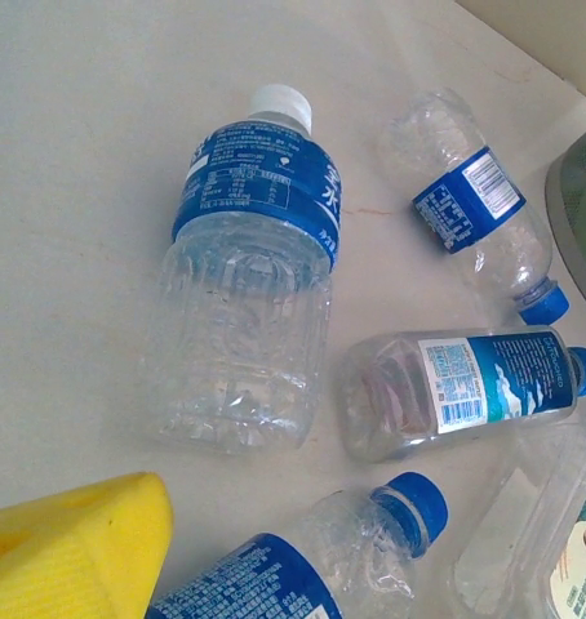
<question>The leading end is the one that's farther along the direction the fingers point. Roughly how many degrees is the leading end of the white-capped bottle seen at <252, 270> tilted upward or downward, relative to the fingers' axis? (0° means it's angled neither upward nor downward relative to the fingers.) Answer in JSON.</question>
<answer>{"direction": "up", "degrees": 41}</answer>
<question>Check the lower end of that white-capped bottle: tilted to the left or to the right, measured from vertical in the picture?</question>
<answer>Left.</answer>
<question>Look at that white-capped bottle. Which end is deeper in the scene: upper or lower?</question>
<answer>The upper end.</answer>
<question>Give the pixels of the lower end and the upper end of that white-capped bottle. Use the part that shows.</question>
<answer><225, 453> and <281, 84></answer>
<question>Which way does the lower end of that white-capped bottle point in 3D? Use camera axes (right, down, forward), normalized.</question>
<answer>x=-0.10, y=0.92, z=-0.38</answer>
